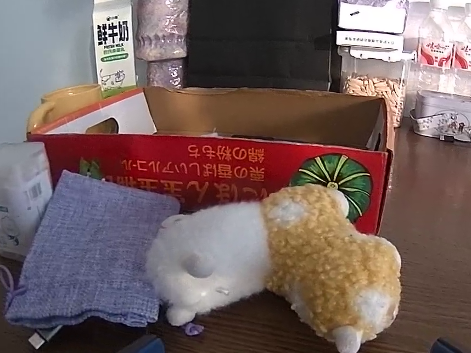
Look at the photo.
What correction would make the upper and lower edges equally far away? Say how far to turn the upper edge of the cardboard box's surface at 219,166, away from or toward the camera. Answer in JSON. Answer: {"turn": "away", "degrees": 24}
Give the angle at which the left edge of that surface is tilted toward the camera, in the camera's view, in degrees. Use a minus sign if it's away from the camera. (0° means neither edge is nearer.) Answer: -22
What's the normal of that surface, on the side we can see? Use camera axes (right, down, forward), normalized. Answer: x=-0.31, y=0.40, z=-0.86
